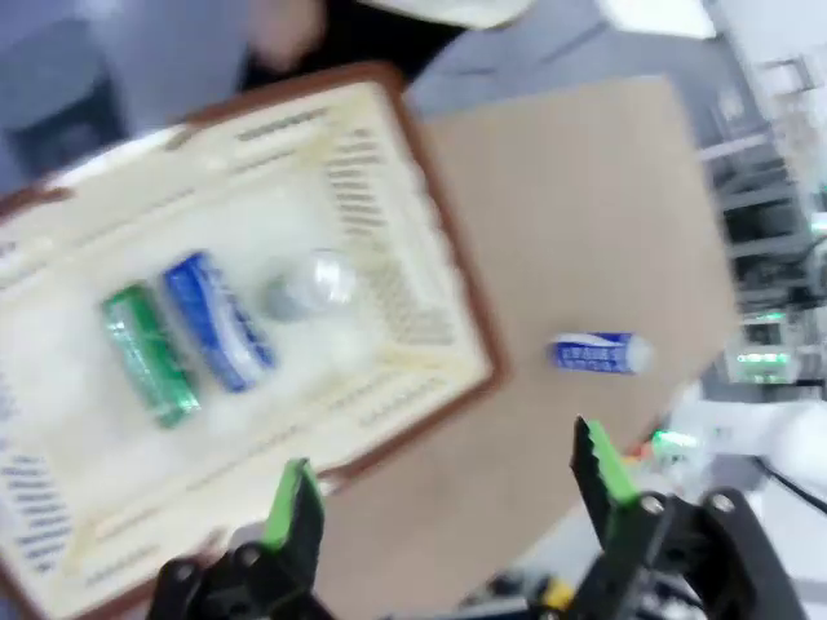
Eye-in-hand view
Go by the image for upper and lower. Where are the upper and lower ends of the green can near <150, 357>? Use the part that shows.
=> <122, 290> and <182, 422>
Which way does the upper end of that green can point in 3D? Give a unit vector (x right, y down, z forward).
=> x=-0.39, y=-0.91, z=-0.12
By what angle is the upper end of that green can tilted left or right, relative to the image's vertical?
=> 24° left
